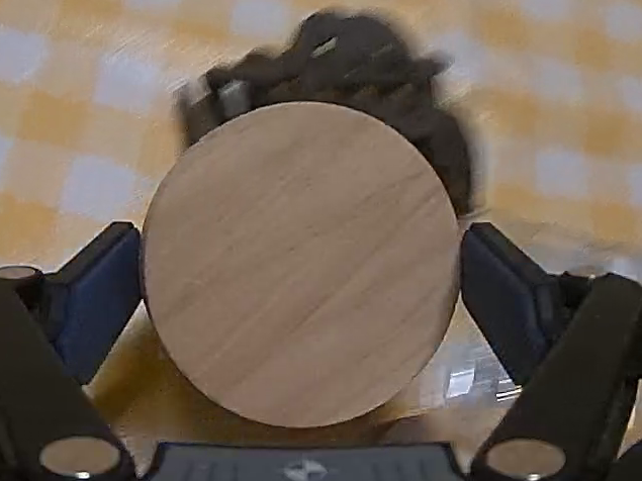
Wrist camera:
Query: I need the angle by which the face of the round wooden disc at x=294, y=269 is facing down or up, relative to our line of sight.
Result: 1 degree up
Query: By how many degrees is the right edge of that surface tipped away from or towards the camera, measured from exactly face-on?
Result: 2 degrees away
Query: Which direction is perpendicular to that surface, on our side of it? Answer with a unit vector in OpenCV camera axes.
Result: x=0.07, y=-0.06, z=-1.00
